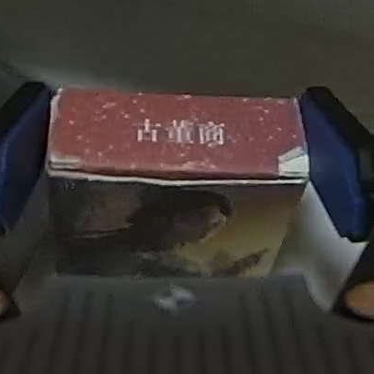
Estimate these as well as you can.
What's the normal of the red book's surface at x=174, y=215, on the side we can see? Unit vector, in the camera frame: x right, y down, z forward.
[0.08, 0.79, -0.60]
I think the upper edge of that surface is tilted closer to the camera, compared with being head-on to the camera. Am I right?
yep
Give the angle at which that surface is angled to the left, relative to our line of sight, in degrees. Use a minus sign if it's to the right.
-6
